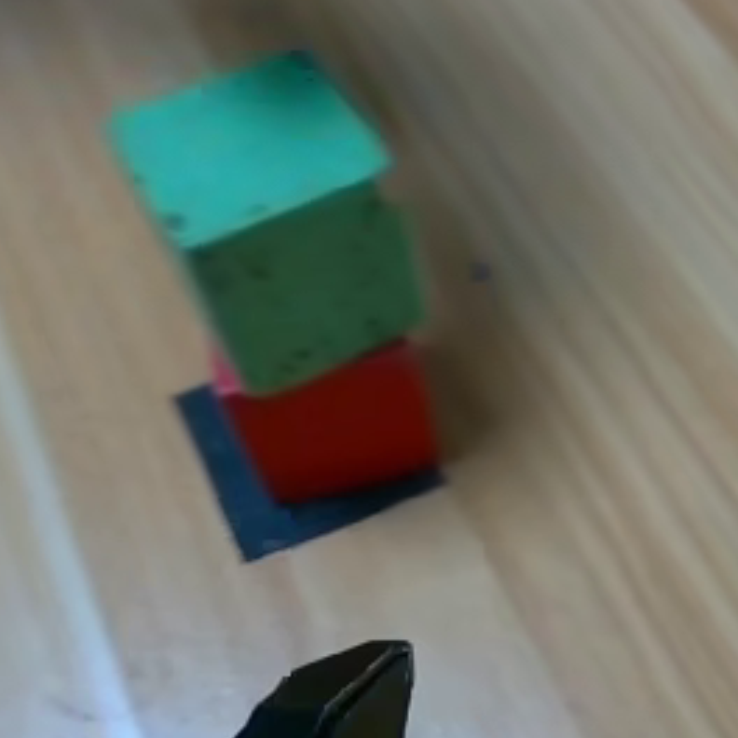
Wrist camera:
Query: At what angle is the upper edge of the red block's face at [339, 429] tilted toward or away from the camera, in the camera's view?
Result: toward by 47 deg
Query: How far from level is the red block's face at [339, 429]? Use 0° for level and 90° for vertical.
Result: 89 deg
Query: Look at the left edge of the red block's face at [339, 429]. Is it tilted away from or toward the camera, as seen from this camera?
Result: toward
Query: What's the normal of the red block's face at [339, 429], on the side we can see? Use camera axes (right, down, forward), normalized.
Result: (0.21, 0.68, -0.70)
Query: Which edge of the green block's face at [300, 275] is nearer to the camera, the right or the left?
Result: left
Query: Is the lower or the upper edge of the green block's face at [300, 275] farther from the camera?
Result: lower
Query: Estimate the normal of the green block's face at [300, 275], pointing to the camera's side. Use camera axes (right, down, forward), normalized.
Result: (0.37, 0.62, -0.69)
